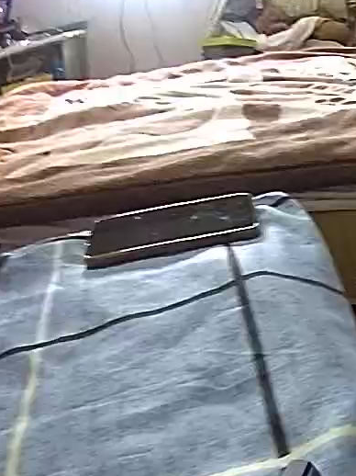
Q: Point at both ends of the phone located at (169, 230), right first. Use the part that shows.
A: (258, 214) and (82, 249)
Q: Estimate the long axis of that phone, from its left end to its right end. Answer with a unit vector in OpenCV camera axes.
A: x=0.98, y=-0.17, z=-0.04
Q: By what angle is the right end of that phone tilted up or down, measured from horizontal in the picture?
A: up by 11°
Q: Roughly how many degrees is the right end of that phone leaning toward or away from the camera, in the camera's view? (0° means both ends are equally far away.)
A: toward the camera by 3°
